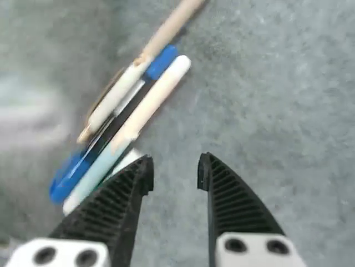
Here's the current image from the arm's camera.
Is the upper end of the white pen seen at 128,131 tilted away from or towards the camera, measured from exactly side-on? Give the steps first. Ends: upper 187,57; lower 64,213
Axis, lower to upper (right, down, forward): x=0.63, y=-0.77, z=-0.09
Result: towards
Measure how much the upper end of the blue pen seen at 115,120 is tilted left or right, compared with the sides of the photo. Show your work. Ends: upper 174,47; lower 50,200
Result: right by 39 degrees
